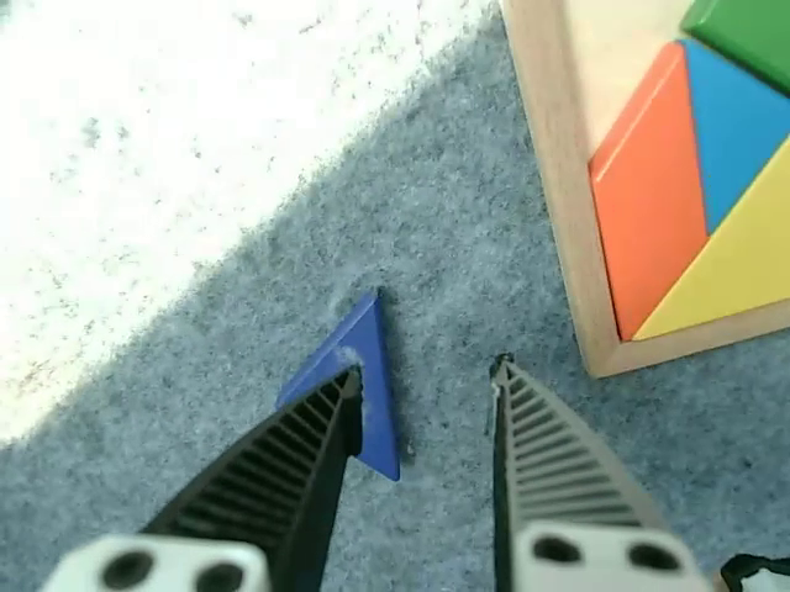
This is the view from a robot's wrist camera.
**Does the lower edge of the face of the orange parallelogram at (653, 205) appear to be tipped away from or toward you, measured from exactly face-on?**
Away

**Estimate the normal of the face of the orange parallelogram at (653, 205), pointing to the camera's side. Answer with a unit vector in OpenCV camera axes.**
(-0.01, 0.41, -0.91)

